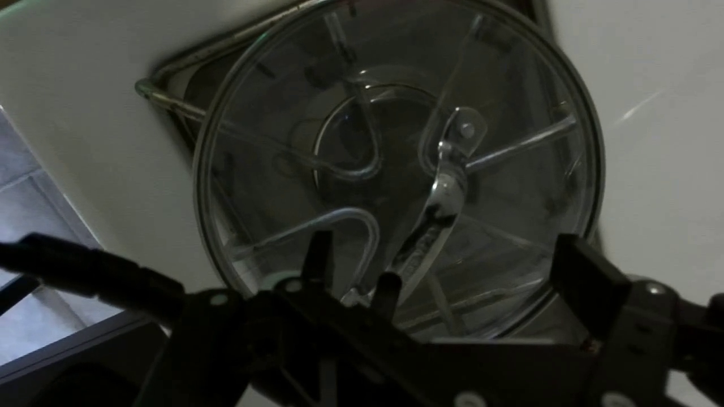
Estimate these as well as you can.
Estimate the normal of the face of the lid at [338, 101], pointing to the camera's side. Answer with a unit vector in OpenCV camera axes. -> x=0.04, y=0.33, z=-0.94
